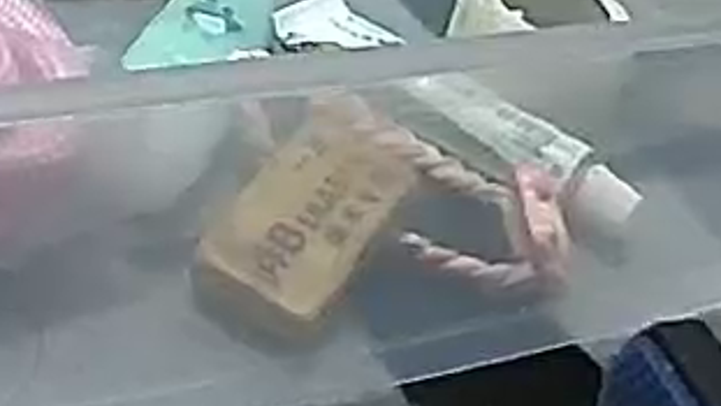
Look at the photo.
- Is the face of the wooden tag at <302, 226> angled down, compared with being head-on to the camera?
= yes
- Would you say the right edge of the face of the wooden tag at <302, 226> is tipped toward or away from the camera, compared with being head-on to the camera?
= away
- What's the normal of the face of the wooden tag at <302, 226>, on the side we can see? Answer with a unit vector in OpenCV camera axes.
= x=0.43, y=0.67, z=-0.60
